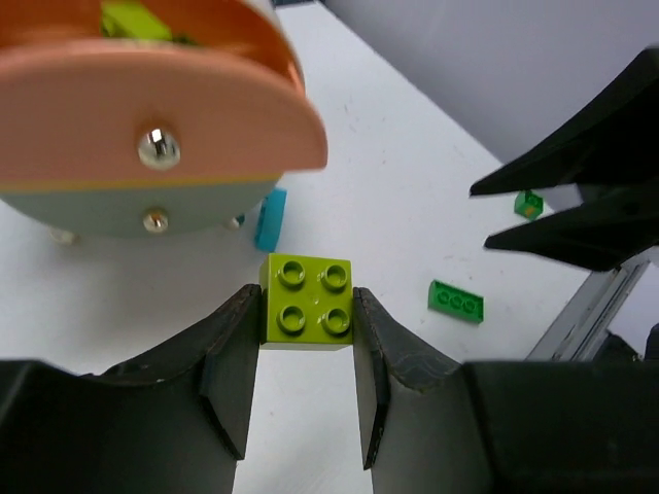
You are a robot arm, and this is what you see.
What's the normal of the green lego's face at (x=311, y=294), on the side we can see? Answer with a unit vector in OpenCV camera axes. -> [0.24, -0.36, -0.90]
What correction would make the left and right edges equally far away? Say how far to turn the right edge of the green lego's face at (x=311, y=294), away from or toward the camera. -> Turn it toward the camera by 12 degrees.
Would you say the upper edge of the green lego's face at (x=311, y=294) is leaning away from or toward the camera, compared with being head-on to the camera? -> Away from the camera.
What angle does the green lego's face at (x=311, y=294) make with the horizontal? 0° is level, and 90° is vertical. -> 12 degrees.
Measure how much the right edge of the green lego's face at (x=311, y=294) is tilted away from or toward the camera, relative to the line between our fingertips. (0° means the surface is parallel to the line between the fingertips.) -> Away from the camera by 14 degrees.
